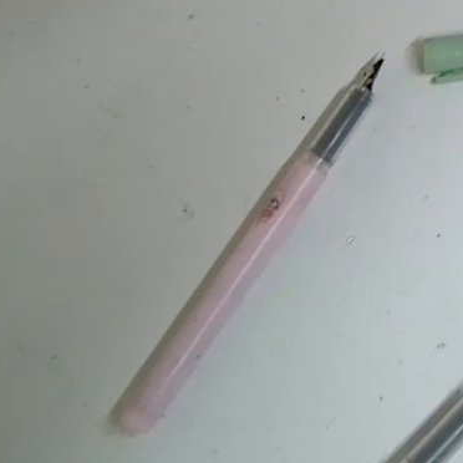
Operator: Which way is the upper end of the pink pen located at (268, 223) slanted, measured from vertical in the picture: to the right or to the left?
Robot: right
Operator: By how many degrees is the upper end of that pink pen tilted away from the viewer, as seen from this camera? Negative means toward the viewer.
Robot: 5
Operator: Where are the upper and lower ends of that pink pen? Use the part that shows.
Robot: (383, 59) and (124, 431)
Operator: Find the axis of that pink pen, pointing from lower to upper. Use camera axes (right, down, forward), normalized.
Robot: [0.55, -0.83, 0.06]
